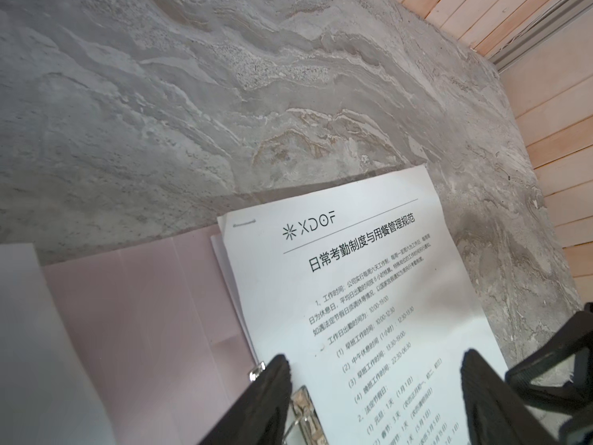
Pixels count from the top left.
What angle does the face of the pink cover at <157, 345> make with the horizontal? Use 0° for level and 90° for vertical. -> 0 deg
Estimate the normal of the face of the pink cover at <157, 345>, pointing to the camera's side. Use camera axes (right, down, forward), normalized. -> (0.41, -0.28, -0.87)
